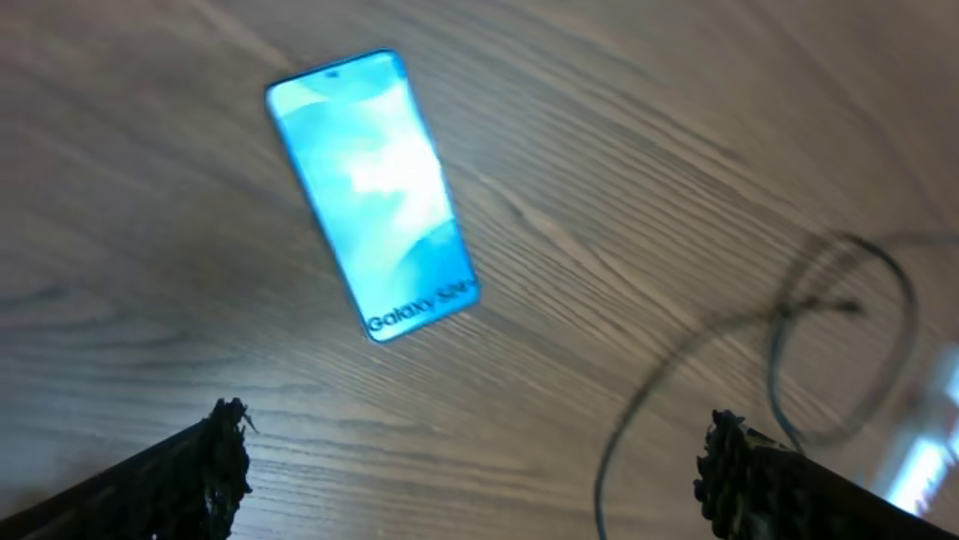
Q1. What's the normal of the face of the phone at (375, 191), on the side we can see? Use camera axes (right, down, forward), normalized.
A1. [0.32, 0.20, -0.93]

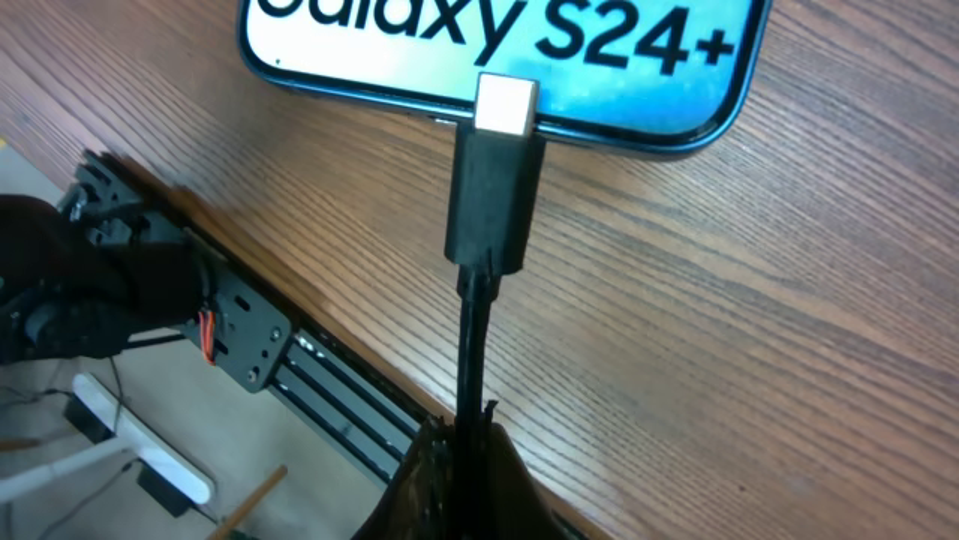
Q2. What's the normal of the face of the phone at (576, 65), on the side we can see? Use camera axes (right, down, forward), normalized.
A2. [-0.22, 0.05, -0.97]

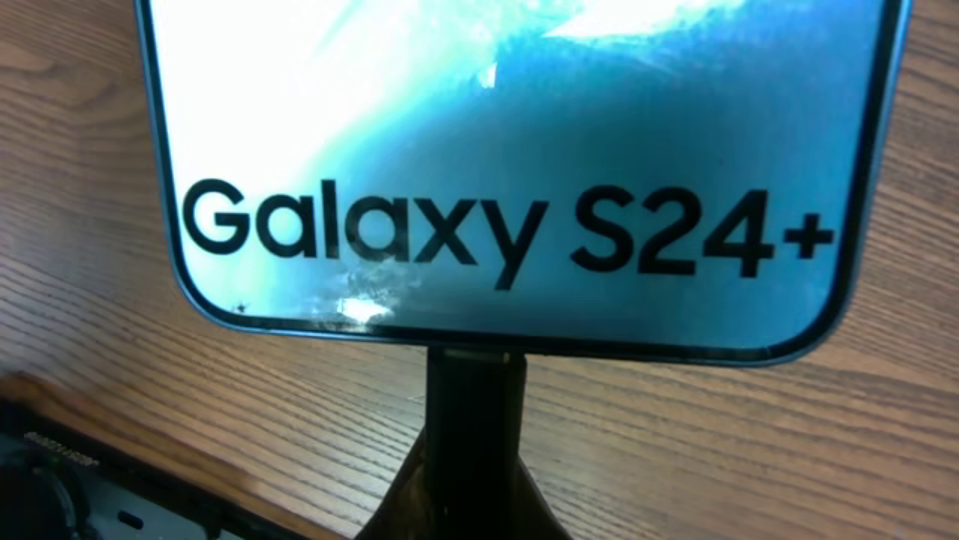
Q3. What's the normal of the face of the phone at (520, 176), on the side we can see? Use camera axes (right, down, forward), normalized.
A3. [-0.12, 0.22, -0.97]

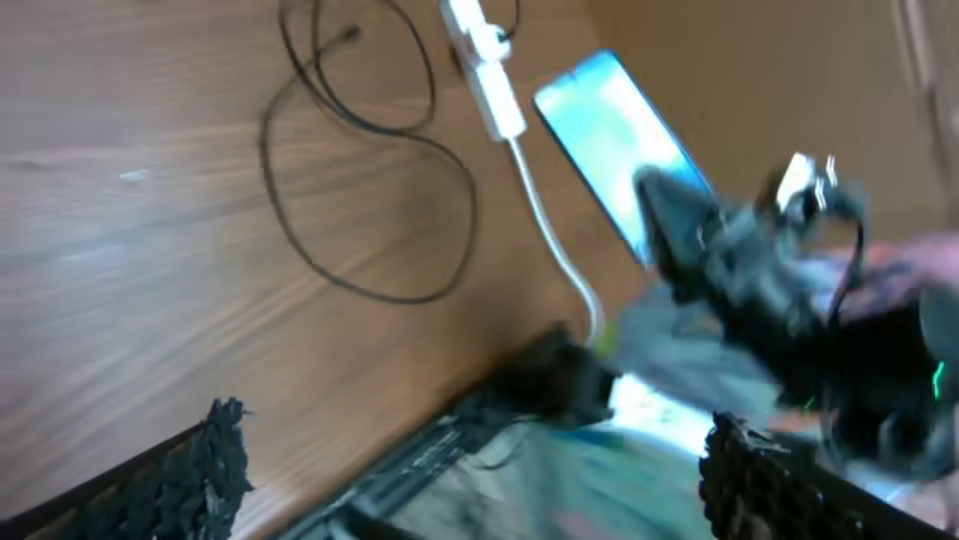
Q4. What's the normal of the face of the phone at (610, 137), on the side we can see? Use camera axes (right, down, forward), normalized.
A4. [-0.06, -0.11, -0.99]

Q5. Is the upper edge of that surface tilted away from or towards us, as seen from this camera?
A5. Away.

